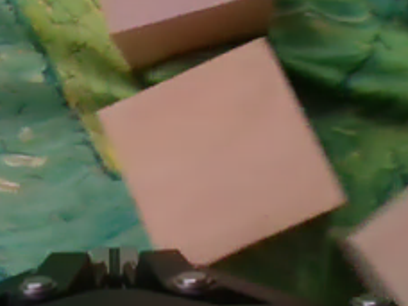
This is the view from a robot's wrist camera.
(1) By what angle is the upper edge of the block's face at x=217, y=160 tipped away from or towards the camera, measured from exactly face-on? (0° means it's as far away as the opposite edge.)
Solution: 5° away from the camera
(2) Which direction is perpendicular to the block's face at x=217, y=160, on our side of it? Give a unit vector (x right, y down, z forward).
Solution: (-0.04, -0.10, -0.99)
